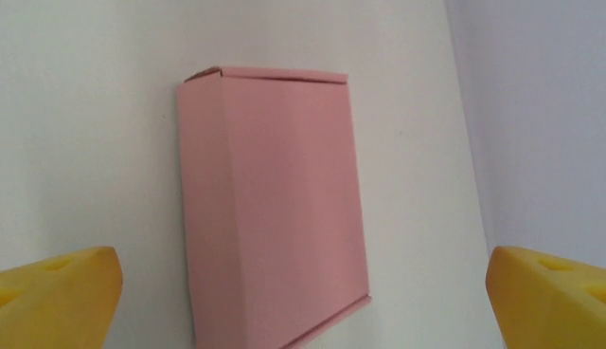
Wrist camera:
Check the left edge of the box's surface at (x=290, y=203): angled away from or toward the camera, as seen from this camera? toward the camera
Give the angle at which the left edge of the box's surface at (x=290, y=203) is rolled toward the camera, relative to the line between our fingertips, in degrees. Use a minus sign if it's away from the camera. 47
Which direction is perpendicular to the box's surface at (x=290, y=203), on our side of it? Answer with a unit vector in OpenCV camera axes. [0.72, -0.02, -0.70]
